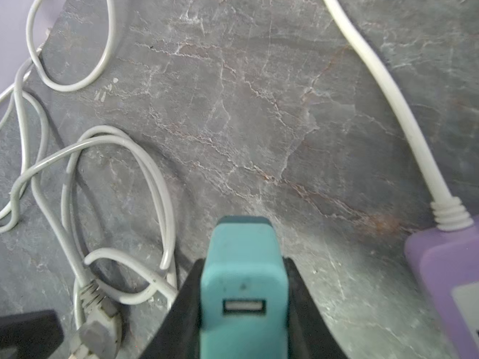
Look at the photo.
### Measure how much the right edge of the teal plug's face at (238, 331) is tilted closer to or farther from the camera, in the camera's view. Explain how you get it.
Normal (right, down, forward): [0.01, 0.24, -0.97]
Result: 1 degree farther from the camera

